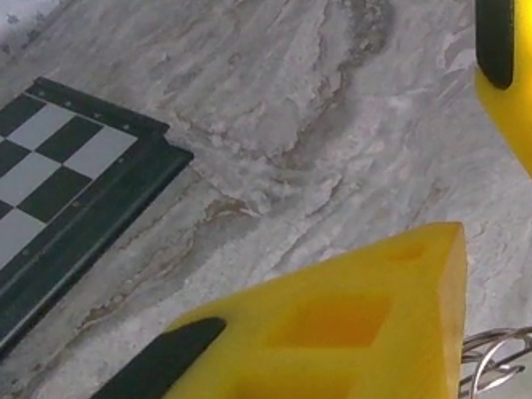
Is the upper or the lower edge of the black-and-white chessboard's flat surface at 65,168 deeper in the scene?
the upper edge
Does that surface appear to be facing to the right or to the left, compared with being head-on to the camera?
to the left
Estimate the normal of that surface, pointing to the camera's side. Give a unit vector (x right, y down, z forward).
(-0.42, -0.55, -0.72)
